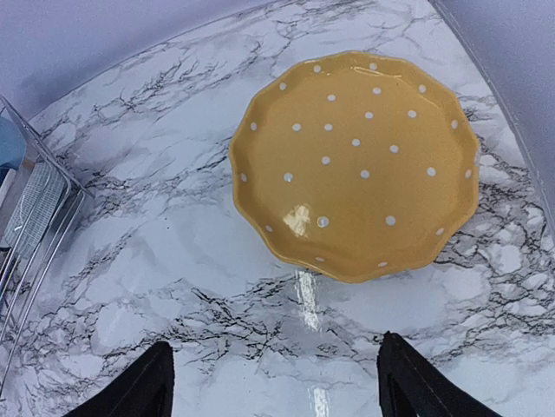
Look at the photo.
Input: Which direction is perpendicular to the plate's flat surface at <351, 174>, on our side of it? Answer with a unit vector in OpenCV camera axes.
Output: [-0.24, -0.29, -0.92]
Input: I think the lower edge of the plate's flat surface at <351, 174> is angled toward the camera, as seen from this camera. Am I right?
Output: yes
